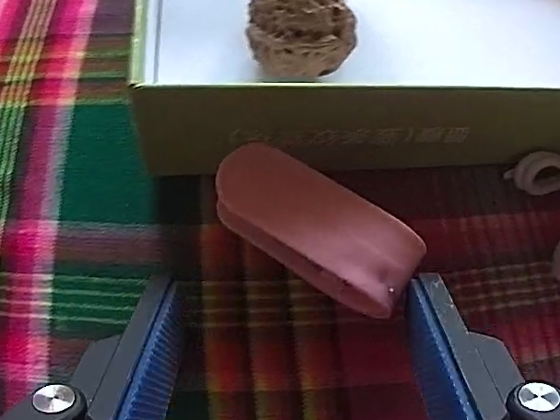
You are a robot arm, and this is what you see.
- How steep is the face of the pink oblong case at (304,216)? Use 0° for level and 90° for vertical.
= 10°
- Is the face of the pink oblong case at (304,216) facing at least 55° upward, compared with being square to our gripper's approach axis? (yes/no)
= no
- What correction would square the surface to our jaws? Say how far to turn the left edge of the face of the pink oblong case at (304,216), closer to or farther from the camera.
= 0°
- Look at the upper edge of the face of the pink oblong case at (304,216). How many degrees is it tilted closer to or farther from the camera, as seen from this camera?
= farther by 18°
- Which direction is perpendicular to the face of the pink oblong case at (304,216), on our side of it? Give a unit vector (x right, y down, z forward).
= [-0.01, -0.32, -0.95]
